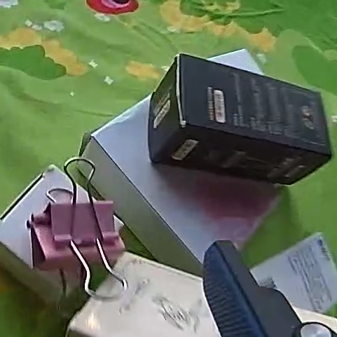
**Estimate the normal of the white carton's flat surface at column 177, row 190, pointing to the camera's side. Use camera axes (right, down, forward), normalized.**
[0.41, -0.41, -0.82]

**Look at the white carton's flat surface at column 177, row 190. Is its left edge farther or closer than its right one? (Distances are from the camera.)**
Closer.

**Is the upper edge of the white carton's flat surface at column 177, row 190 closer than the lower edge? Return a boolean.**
False

